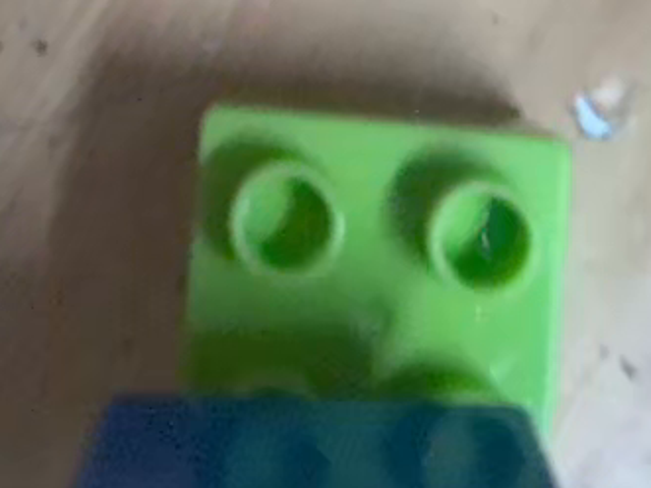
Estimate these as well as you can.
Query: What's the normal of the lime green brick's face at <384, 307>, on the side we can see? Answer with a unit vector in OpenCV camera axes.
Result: (0.04, 0.20, -0.98)
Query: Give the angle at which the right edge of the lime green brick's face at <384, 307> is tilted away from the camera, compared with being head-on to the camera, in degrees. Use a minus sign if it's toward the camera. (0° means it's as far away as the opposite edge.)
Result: 5
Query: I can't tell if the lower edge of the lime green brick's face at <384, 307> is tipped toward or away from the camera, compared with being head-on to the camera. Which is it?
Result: Away from the camera
